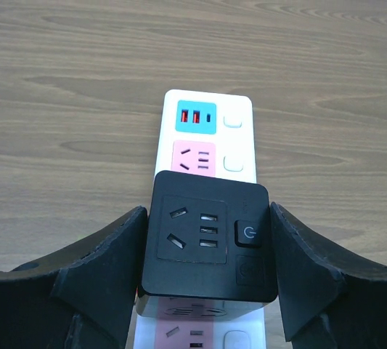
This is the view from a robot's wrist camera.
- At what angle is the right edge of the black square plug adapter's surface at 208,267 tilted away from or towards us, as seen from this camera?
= 14° away
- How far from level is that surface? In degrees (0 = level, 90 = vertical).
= 10°
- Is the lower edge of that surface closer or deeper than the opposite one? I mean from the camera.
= closer
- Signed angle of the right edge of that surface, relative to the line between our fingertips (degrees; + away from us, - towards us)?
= 16
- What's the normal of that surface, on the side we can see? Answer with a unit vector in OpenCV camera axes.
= (0.20, -0.50, -0.84)
